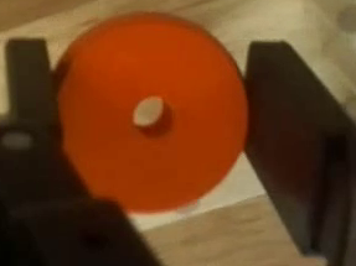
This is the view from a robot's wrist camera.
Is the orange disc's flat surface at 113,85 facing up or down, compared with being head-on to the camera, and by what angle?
Down by 4 degrees.
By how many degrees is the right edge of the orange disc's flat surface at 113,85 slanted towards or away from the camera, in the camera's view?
Away from the camera by 5 degrees.
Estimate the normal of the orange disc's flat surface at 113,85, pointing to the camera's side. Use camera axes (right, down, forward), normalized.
x=0.16, y=0.12, z=-0.98
